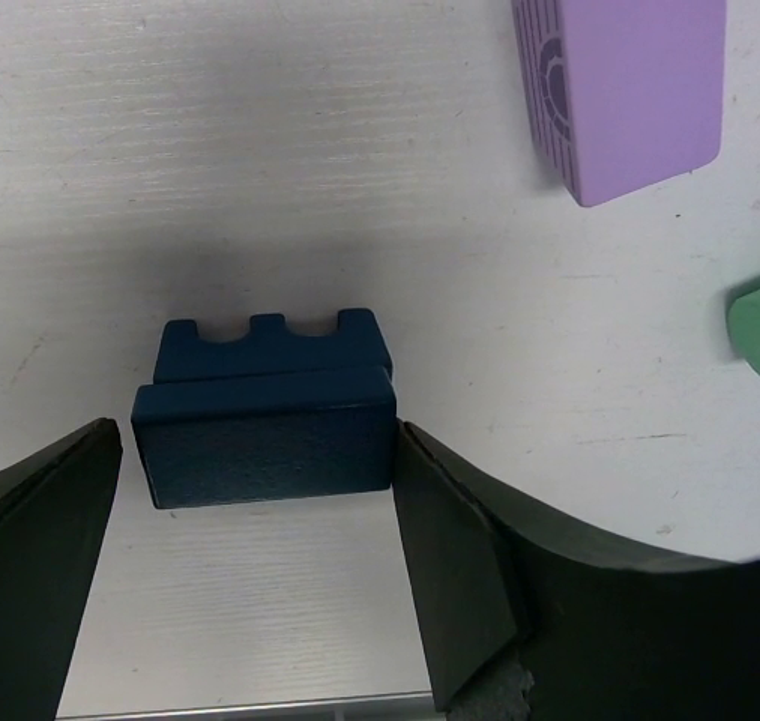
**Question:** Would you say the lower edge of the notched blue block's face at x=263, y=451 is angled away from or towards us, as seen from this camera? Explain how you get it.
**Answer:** Normal (right, down, forward): x=0.21, y=0.52, z=-0.83
Result: Away

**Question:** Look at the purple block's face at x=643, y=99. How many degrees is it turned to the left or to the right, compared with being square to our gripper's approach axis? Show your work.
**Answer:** Normal (right, down, forward): x=0.17, y=0.55, z=-0.82
Fingers: x=-0.10, y=-0.77, z=0.64
Result: 2 degrees right

